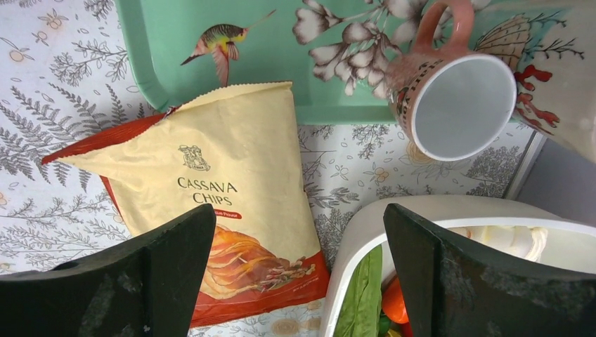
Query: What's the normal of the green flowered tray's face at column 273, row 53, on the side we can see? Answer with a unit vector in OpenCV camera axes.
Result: (0.09, 0.47, -0.88)
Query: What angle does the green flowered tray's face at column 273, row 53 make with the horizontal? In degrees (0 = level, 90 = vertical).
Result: 0 deg.
